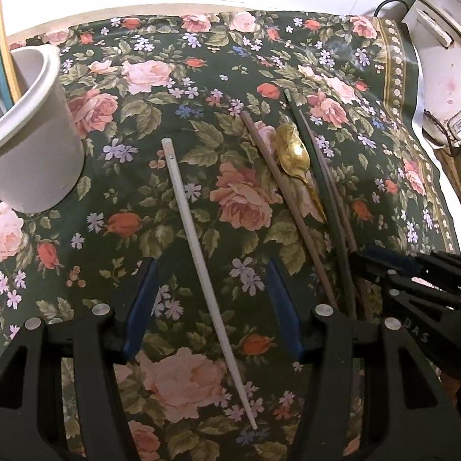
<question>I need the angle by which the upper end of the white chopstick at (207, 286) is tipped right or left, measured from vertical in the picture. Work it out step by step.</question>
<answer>Ends: upper (165, 137); lower (255, 429)
Result: 17° left.</answer>
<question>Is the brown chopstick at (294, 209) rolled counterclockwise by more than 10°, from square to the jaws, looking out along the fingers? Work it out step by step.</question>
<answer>Ends: upper (242, 111); lower (336, 310)
Axis, lower to upper (right, down, forward): (-0.38, -0.91, 0.16)
Fingers: (-0.08, -0.38, 0.92)
Result: Yes.</answer>
